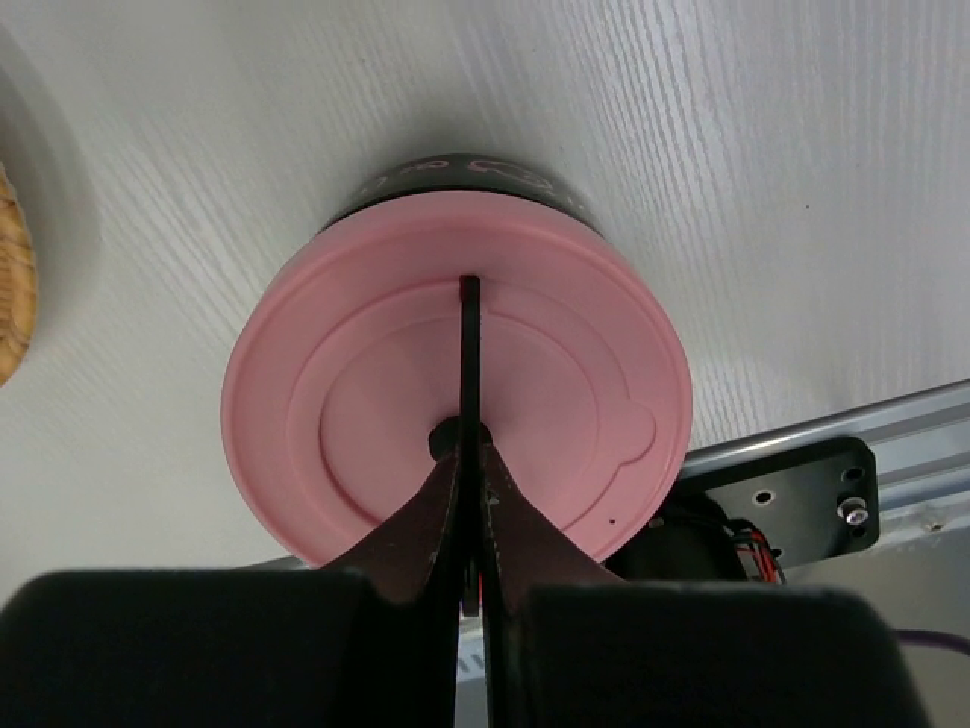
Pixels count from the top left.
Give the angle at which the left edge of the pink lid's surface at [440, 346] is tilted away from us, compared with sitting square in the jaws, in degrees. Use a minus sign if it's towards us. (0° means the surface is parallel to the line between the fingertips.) 0
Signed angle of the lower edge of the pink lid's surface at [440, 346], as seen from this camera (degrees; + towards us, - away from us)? -26
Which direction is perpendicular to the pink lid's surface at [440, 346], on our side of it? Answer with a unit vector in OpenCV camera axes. (0.00, 0.46, -0.89)
